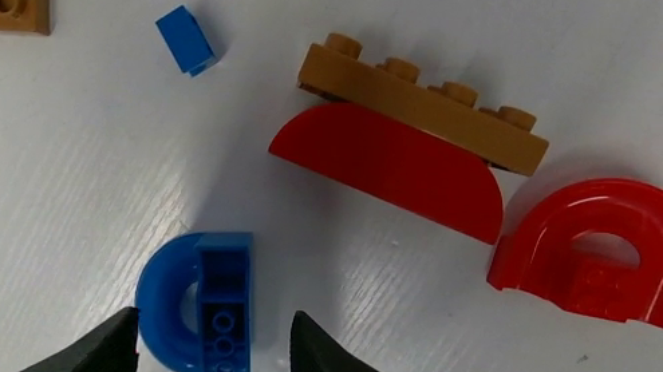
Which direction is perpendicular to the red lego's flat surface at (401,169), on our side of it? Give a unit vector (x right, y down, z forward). [0.08, 0.11, -0.99]
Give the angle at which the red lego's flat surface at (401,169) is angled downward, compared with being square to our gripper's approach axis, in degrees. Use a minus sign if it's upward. -36
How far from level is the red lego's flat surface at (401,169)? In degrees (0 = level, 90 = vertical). 1°
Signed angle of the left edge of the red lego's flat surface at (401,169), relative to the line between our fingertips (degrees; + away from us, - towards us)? 5
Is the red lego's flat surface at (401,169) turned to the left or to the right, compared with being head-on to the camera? to the right
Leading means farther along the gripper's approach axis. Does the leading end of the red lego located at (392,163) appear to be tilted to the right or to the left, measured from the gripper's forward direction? to the left
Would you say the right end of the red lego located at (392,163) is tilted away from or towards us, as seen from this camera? away from us
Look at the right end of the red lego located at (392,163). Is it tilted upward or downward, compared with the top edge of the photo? downward
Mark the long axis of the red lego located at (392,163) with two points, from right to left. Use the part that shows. (510,215) and (283,115)
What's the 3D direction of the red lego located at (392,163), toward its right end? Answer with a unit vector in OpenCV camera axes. [0.91, 0.41, 0.12]
